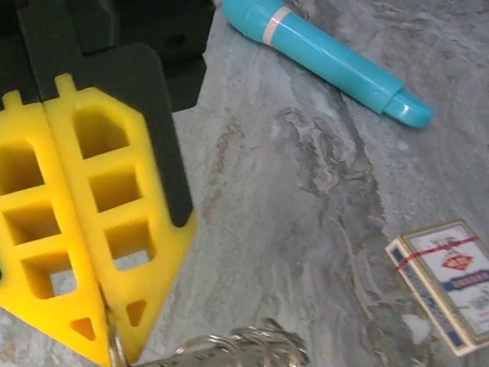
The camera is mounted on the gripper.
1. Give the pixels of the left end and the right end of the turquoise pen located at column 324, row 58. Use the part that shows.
column 223, row 0 and column 430, row 119
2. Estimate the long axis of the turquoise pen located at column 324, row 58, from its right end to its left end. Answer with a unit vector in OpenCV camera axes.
(-0.78, -0.58, 0.24)
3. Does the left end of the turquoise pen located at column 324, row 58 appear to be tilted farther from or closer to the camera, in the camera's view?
Farther.
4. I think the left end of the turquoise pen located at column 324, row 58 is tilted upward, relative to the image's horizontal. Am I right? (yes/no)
Yes.
